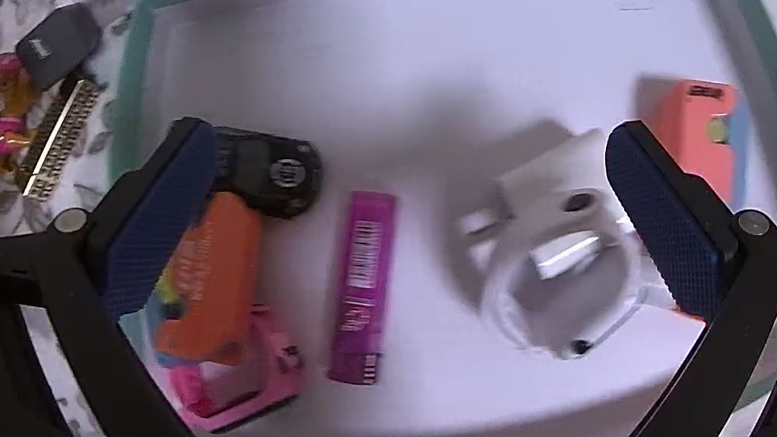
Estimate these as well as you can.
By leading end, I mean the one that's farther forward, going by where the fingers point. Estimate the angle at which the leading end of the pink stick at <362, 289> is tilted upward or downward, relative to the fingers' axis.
44 degrees up

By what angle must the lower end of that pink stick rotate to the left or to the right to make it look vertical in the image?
turn it 6 degrees right

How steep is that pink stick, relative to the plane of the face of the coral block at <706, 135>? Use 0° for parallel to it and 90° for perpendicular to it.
0 degrees

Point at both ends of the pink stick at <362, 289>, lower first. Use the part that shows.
<353, 385> and <371, 191>

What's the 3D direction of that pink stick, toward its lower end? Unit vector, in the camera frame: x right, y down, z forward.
(-0.09, 1.00, -0.03)

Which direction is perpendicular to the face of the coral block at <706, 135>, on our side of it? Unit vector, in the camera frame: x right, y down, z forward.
(-0.15, -0.05, -0.99)

